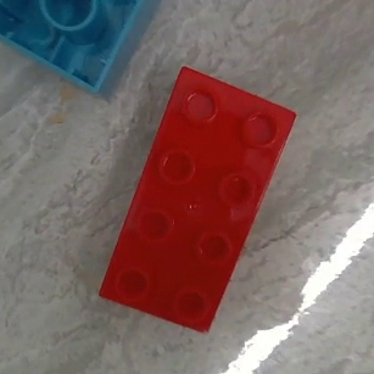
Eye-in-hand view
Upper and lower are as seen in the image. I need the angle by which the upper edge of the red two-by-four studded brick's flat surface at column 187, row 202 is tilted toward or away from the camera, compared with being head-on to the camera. Toward by 5 degrees
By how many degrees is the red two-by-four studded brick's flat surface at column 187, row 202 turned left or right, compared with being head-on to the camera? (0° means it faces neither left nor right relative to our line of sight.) Right by 2 degrees
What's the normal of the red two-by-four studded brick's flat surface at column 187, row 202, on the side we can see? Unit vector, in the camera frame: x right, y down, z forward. x=0.04, y=0.06, z=-1.00
